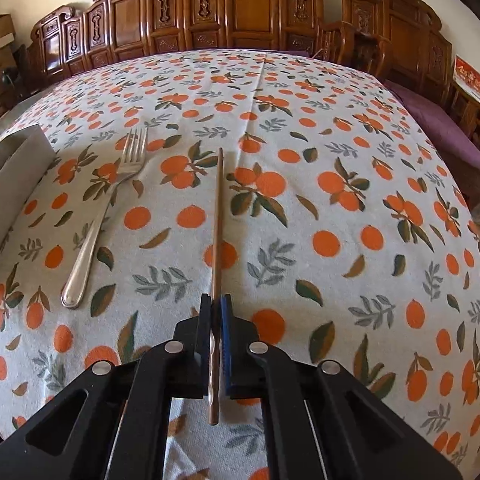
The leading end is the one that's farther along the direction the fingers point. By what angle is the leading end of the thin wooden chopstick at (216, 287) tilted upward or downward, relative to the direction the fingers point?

42 deg up

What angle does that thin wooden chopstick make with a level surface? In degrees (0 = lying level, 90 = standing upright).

3 deg

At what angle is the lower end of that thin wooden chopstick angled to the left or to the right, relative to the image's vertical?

1 deg left

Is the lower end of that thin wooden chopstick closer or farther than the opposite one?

closer

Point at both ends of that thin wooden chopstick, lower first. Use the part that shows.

(213, 425) and (220, 148)

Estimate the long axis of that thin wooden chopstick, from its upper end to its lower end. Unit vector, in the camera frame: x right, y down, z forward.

(0.03, 0.82, -0.57)

